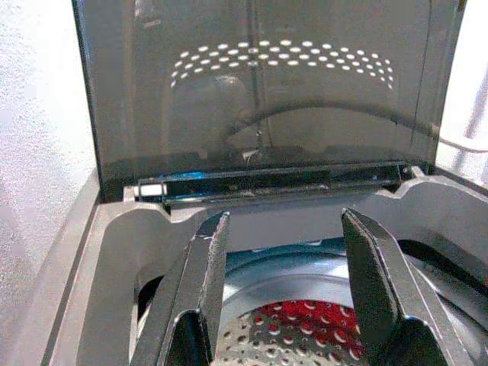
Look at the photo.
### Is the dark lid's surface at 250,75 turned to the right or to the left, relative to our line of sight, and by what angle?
To the right by 16°.

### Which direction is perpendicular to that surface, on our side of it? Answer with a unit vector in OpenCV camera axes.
(0.26, 0.40, -0.88)

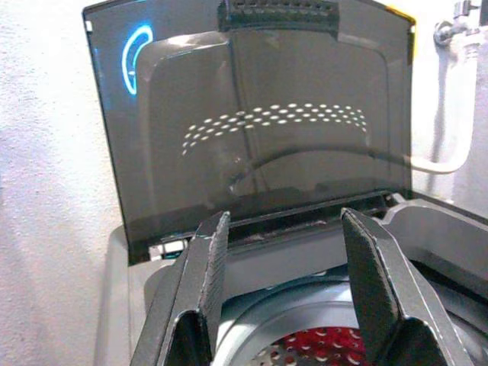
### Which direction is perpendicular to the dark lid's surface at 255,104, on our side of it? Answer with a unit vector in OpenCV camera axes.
(0.35, 0.25, -0.90)

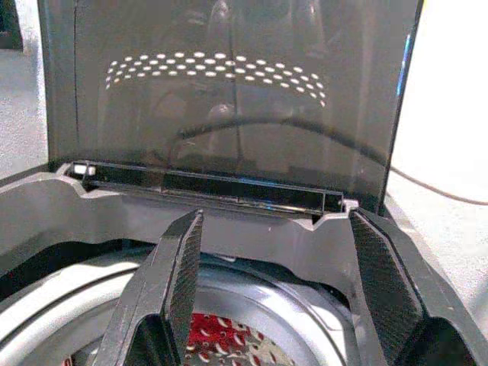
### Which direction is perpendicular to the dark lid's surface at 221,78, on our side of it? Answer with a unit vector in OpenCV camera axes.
(-0.18, 0.32, -0.93)

